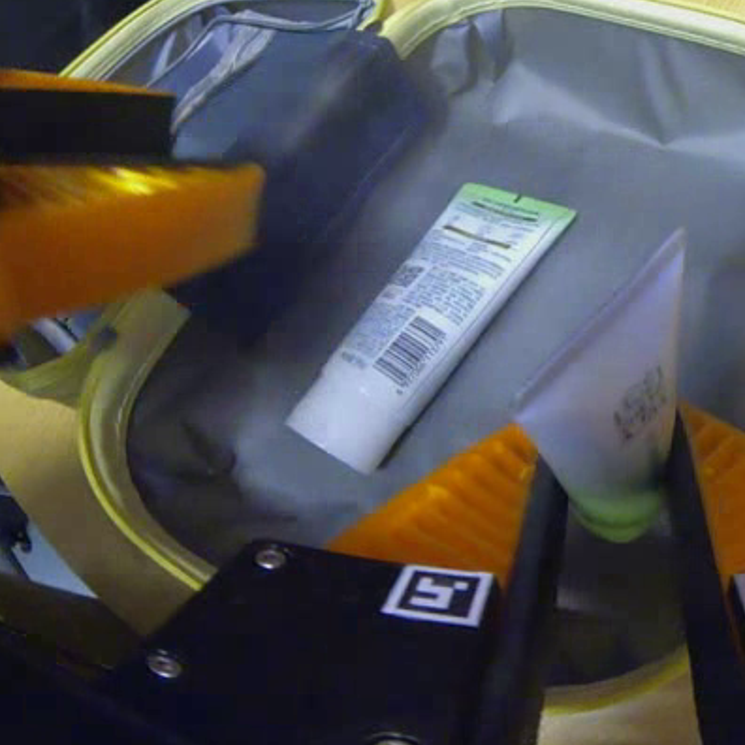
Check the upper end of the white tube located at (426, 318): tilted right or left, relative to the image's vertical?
Right
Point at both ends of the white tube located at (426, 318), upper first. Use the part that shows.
(531, 184) and (324, 453)
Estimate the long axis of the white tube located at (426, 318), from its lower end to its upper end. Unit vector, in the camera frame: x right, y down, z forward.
[0.56, -0.83, -0.01]
